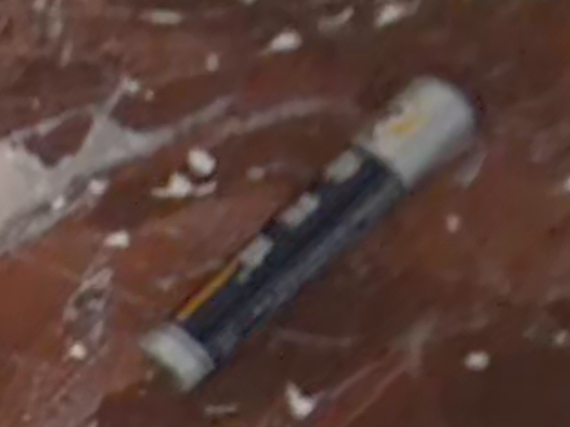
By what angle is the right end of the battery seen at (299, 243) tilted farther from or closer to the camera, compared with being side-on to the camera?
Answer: 17 degrees farther
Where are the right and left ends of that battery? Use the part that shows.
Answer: (459, 93) and (162, 372)
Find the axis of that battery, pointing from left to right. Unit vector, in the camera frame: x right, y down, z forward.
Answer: [0.67, -0.68, 0.30]
